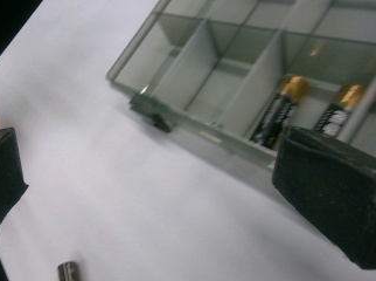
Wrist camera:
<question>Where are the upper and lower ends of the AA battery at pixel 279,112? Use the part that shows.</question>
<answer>299,76 and 260,145</answer>
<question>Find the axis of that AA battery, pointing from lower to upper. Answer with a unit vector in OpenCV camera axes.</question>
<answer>x=0.50, y=-0.86, z=0.14</answer>
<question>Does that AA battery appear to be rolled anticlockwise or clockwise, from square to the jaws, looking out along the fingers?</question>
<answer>Clockwise</answer>
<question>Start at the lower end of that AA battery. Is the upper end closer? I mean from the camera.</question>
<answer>No</answer>
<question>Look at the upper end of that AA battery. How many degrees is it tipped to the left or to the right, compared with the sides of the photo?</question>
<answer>Right by 30°</answer>
